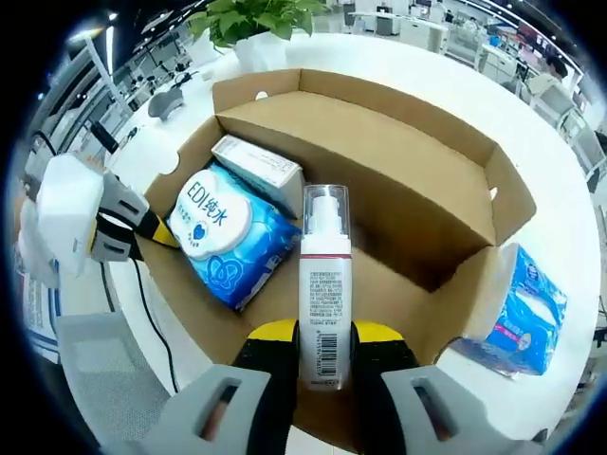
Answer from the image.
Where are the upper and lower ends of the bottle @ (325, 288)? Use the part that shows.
(326, 185) and (324, 391)
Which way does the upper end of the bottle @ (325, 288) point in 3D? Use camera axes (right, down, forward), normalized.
(0.03, -0.97, 0.24)
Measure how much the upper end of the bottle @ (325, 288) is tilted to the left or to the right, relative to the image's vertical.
1° right.
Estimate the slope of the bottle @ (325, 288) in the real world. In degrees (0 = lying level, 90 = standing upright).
10°.
